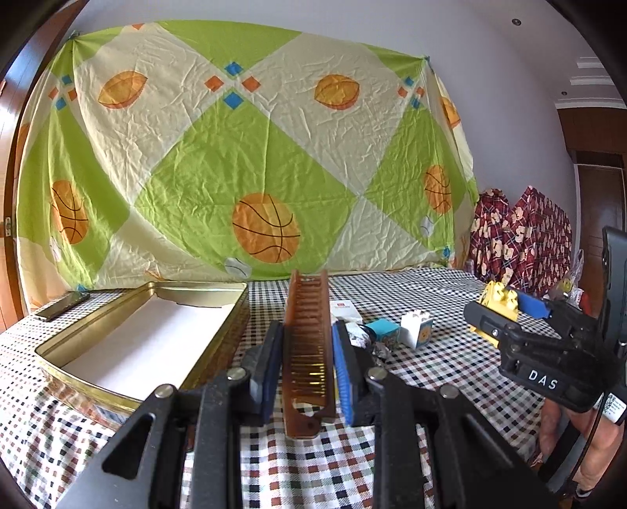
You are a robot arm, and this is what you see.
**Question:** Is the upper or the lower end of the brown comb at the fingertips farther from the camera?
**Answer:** upper

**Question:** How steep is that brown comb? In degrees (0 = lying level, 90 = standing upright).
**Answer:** 33°

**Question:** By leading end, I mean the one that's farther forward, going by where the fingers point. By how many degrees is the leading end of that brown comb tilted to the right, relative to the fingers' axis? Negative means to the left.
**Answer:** 2

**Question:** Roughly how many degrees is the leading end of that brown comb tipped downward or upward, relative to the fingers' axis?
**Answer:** up by 31°

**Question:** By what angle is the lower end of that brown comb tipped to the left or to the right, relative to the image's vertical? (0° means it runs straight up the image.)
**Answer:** left by 2°

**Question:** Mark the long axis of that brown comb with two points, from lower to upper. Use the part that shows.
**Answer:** x=305, y=440 and x=310, y=270

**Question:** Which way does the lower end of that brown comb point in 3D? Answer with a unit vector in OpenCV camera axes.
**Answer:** (-0.01, 0.68, -0.73)

